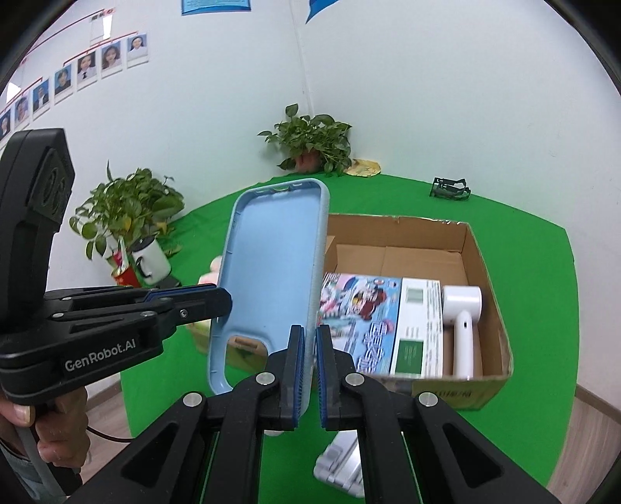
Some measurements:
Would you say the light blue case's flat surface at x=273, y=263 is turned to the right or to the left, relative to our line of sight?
Left.

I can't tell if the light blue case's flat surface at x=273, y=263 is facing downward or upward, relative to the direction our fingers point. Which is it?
Up.

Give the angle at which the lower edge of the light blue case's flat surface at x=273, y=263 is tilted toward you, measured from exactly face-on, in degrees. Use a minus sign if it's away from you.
22

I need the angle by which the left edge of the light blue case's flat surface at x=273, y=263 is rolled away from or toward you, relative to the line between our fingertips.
Away by 21 degrees.

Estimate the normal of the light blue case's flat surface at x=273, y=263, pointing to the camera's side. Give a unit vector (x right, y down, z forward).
(-0.35, -0.37, -0.86)

